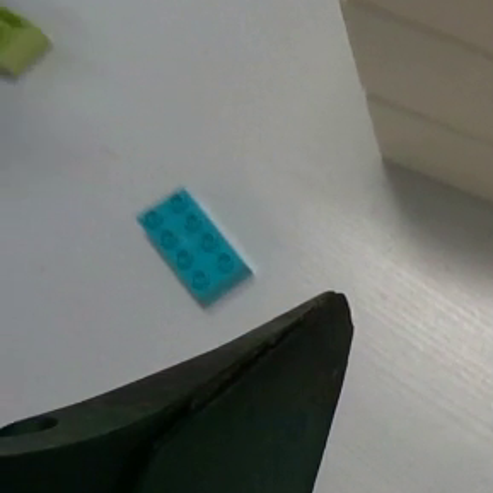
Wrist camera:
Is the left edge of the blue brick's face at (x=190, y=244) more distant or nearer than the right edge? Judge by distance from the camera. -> more distant
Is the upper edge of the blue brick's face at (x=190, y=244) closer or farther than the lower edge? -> farther
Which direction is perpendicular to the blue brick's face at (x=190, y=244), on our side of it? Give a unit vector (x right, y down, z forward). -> x=-0.27, y=-0.33, z=-0.91
